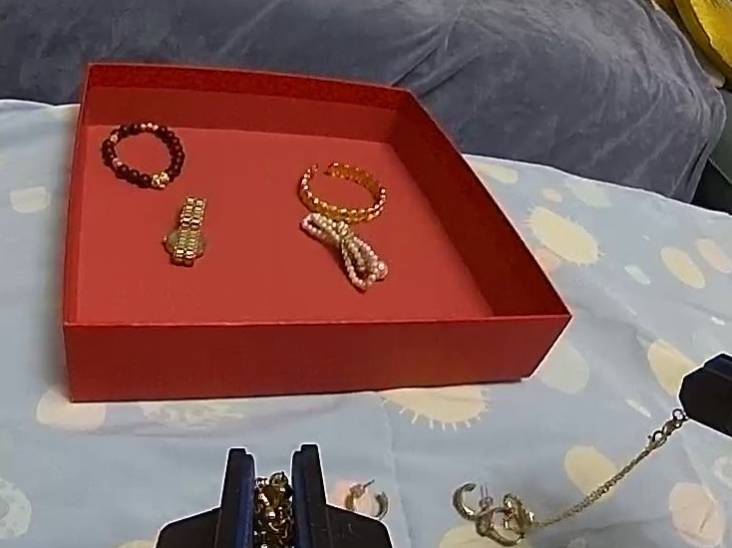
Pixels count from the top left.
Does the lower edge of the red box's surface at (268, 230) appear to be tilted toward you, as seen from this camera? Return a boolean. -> true
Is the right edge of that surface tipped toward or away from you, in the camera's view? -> away from me
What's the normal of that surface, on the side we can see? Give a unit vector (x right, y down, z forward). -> x=0.30, y=-0.71, z=-0.63
